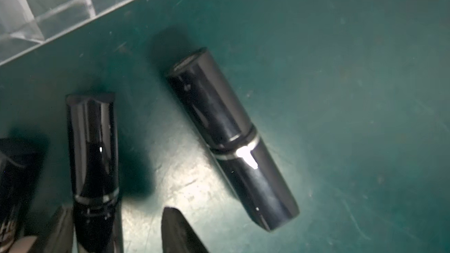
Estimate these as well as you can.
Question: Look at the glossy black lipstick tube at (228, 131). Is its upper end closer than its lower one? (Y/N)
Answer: Y

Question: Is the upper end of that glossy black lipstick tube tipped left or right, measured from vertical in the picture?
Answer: Left.

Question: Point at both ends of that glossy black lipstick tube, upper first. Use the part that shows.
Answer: (186, 57) and (282, 226)

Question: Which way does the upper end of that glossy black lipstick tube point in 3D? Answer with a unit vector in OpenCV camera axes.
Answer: (-0.43, -0.81, -0.39)

